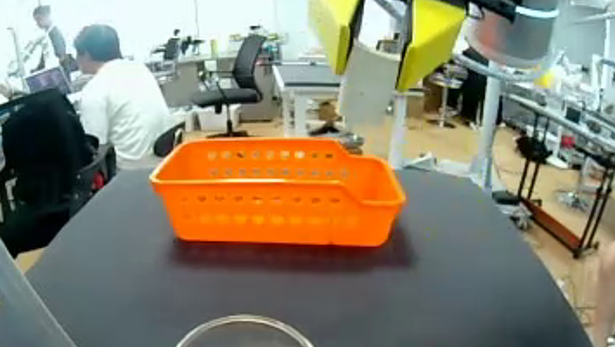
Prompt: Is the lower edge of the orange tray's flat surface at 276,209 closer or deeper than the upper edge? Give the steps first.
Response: Normal (right, down, forward): [-0.02, 0.52, -0.86]
Result: deeper

